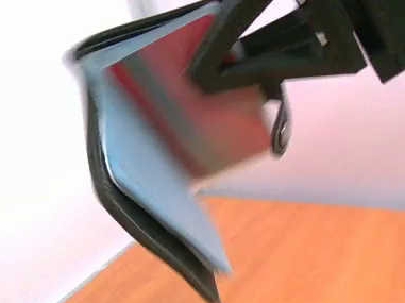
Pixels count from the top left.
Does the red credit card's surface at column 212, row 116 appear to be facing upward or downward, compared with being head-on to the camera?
Downward.
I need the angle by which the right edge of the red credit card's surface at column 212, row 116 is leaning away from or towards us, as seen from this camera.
7° away from us.
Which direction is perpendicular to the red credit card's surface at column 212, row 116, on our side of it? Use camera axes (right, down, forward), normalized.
x=0.09, y=0.63, z=-0.77
